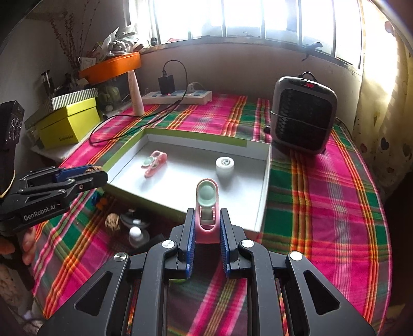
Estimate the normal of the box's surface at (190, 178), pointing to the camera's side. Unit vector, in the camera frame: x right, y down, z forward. (-0.07, -0.71, -0.70)
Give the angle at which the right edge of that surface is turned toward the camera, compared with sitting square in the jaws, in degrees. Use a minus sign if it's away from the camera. 4
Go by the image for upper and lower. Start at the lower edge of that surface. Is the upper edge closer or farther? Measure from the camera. Farther
